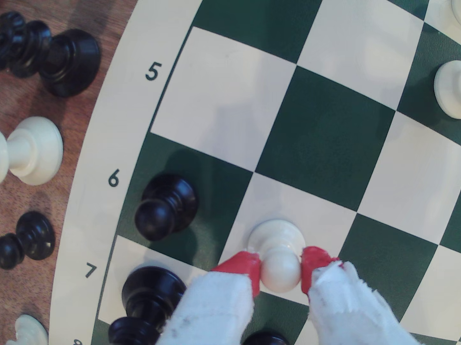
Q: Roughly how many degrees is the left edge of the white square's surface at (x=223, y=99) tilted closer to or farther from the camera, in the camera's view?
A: 3° farther
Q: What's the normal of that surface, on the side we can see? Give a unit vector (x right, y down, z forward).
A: (-0.04, 0.12, -0.99)
